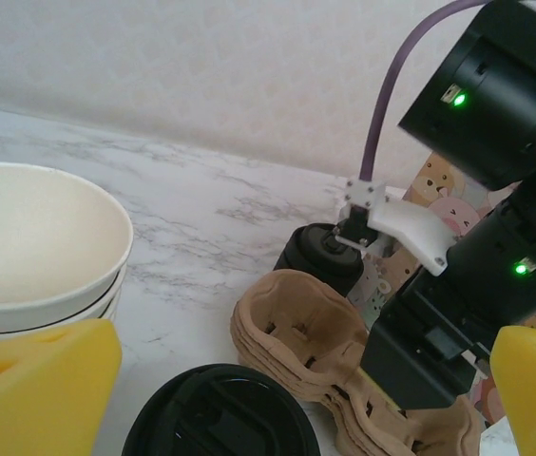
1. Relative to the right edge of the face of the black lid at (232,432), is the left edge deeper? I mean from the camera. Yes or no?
no
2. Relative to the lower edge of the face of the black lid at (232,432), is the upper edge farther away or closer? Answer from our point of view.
farther away
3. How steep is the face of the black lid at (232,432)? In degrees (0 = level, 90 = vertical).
5 deg
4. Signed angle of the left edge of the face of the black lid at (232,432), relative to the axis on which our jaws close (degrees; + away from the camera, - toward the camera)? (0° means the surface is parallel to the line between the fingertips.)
-29
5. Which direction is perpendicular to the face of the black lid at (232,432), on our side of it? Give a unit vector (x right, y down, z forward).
x=0.45, y=-0.74, z=-0.50
